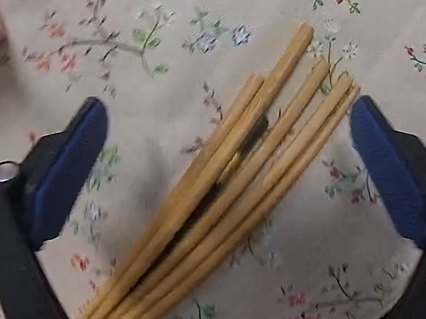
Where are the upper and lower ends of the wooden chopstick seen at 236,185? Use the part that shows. 326,61 and 135,297
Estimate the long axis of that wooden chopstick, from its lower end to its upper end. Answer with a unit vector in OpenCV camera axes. x=0.61, y=-0.79, z=-0.09
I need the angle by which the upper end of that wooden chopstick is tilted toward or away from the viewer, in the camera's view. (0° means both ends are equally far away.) 8 degrees toward
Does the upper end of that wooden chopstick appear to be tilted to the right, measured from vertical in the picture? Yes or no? yes
